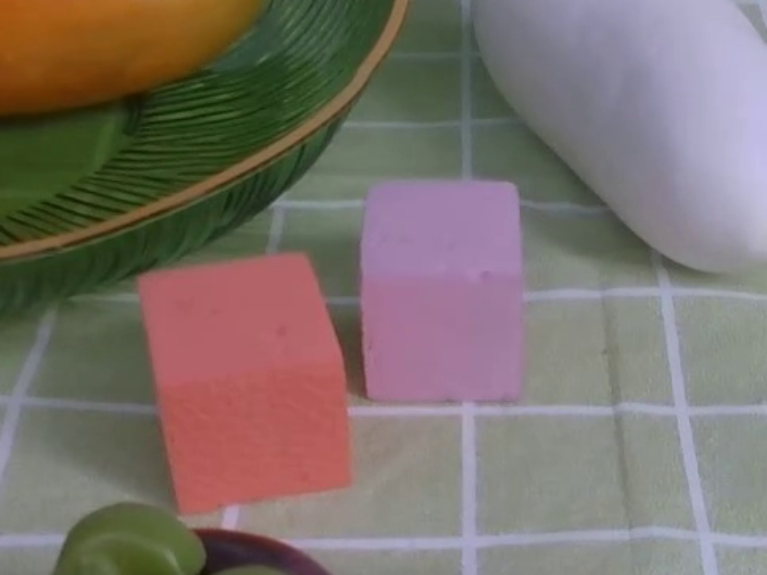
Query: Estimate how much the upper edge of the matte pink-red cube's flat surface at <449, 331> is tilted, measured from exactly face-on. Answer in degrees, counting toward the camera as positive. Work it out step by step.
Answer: Normal (right, down, forward): x=-0.02, y=0.61, z=-0.80
Result: 39
